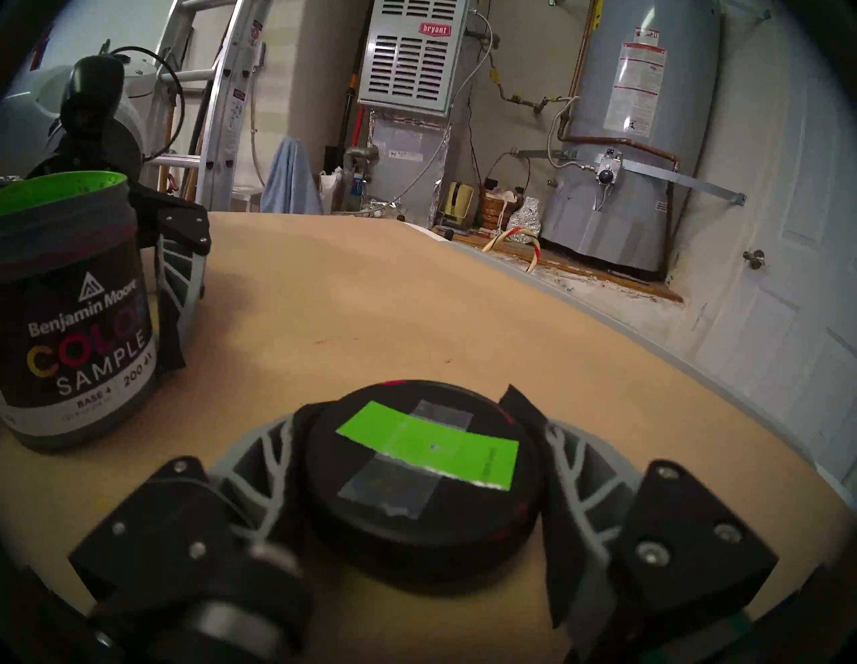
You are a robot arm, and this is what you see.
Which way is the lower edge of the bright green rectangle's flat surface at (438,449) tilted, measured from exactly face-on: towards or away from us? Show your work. Normal (right, down, forward): (0.07, -0.91, -0.41)
Result: towards
